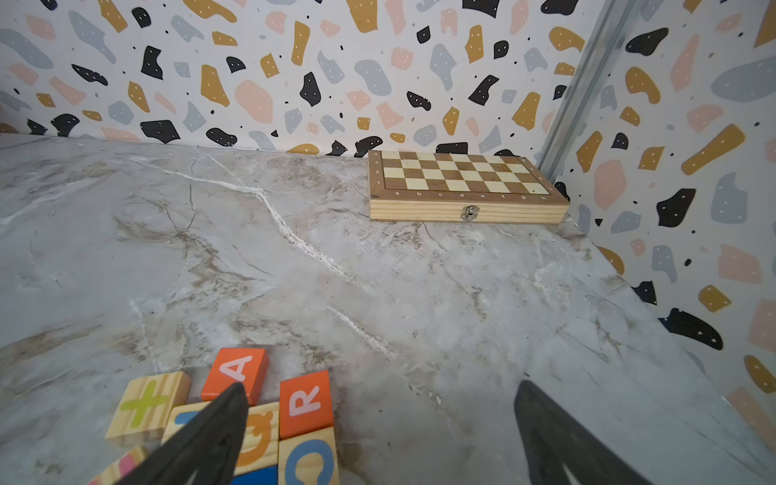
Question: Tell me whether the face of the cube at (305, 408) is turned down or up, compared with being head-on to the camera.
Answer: up

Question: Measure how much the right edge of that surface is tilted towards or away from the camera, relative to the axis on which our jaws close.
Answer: away from the camera by 3 degrees

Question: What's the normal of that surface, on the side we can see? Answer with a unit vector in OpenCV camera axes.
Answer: x=0.06, y=-0.74, z=-0.67

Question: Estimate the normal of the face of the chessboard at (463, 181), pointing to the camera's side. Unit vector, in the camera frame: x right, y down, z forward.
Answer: x=0.08, y=-0.75, z=-0.65

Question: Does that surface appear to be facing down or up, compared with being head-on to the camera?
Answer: up

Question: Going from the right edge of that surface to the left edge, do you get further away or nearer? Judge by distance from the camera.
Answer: nearer

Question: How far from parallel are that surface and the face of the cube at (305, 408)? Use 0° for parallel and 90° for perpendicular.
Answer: 2 degrees

